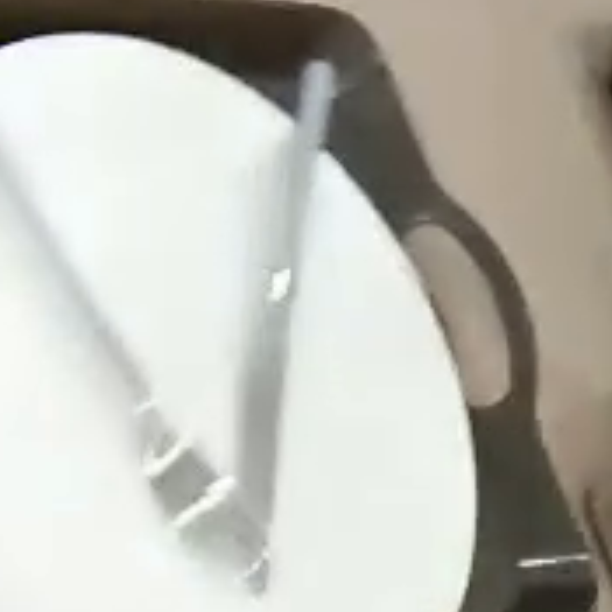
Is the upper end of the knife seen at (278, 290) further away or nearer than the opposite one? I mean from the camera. Further away
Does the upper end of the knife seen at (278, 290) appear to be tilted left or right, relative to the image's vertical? Right
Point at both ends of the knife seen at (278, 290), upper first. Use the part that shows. (318, 59) and (247, 523)
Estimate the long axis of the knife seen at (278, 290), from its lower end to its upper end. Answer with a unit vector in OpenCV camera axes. (0.12, -0.88, 0.46)
